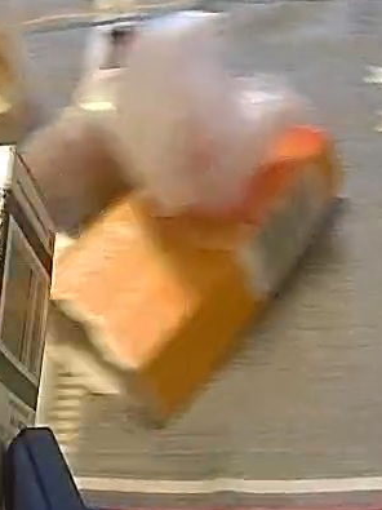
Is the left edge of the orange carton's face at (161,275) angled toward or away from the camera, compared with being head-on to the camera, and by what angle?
Away by 11°.
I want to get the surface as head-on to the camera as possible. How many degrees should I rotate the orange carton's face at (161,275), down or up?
Turn it down by 37°.
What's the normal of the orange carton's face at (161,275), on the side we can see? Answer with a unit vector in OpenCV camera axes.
[-0.13, -0.62, -0.77]
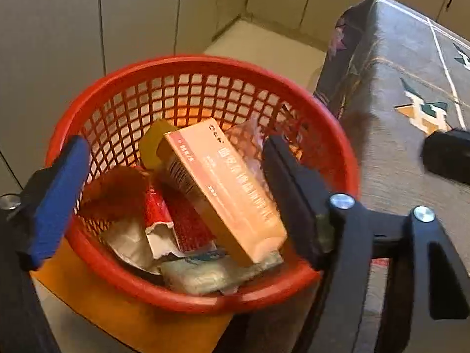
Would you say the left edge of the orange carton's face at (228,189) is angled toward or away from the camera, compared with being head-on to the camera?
Toward.
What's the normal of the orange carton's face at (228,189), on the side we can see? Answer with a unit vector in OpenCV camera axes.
[0.53, -0.39, -0.76]
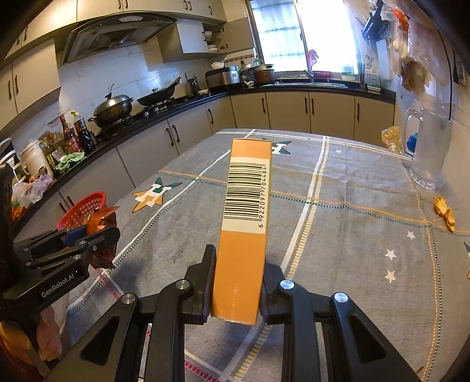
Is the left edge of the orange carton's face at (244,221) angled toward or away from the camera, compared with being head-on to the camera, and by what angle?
Away by 4°.
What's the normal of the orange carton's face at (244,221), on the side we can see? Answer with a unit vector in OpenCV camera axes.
[-0.13, -0.34, -0.93]
